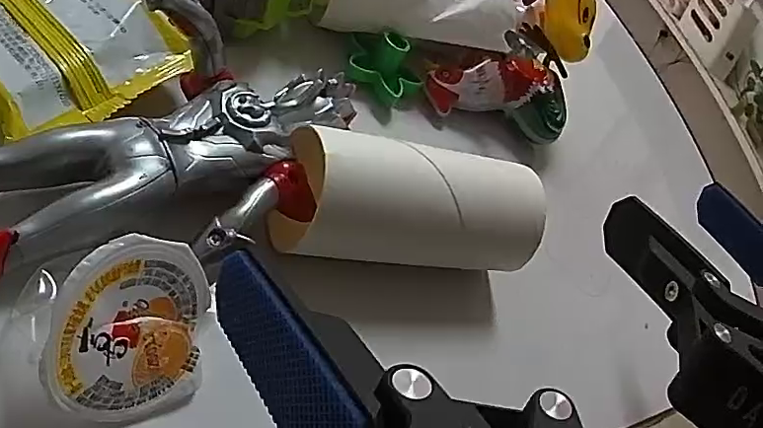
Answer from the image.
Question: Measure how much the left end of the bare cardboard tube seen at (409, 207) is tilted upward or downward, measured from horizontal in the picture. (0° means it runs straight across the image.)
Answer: 7 degrees up.

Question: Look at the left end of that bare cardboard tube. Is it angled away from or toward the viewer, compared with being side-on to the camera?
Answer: Toward.

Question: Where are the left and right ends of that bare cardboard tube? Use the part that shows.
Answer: (269, 189) and (545, 222)

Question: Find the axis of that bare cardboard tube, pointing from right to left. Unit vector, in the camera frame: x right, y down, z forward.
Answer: x=-0.84, y=-0.11, z=-0.53

